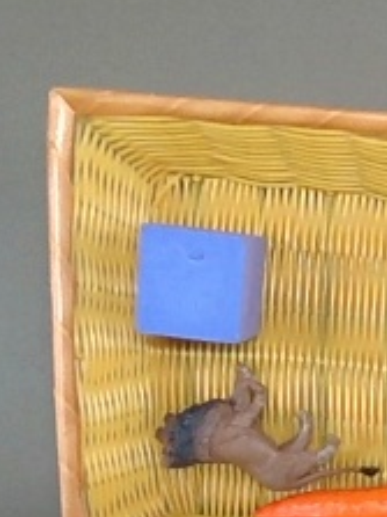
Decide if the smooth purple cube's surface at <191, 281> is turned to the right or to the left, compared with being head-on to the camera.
To the left.
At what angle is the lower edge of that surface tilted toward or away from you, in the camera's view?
Toward me by 1°.
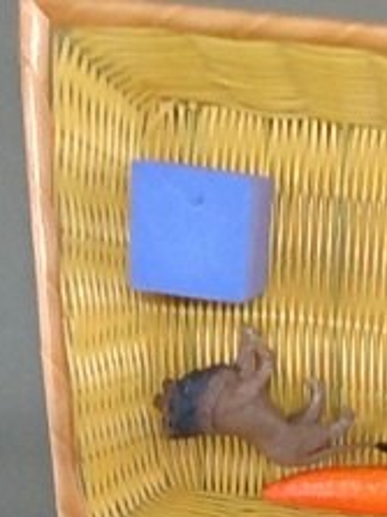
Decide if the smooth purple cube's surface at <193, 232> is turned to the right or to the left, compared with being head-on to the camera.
To the left.
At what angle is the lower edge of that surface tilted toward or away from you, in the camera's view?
0°.
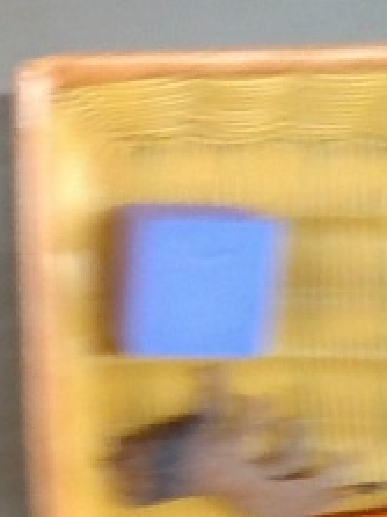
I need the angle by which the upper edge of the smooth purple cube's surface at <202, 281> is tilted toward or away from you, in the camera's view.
Toward me by 7°.
